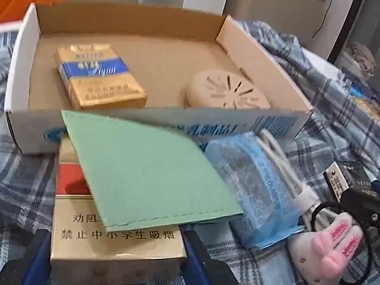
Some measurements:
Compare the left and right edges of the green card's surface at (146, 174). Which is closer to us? The left edge
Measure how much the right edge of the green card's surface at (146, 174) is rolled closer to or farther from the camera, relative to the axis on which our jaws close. 22° farther from the camera
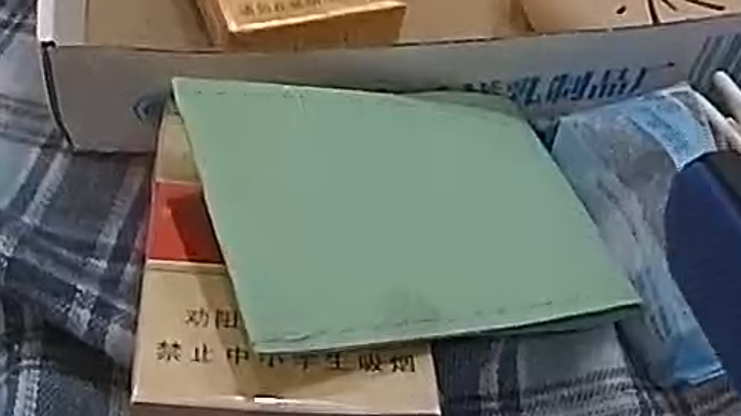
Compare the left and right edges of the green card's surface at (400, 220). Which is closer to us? The left edge
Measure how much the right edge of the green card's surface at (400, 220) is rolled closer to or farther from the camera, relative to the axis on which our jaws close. 19° farther from the camera
